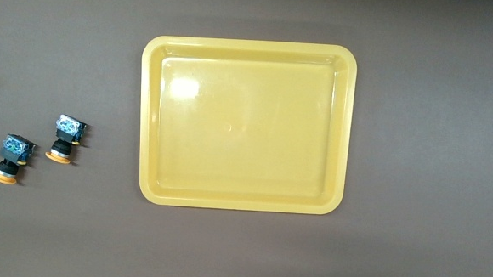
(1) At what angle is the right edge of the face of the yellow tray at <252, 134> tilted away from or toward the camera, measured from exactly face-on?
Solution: 3 degrees away
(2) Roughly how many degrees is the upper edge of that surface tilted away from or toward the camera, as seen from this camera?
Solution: 1 degree away
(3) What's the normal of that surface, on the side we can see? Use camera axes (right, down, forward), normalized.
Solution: x=0.04, y=-0.01, z=-1.00
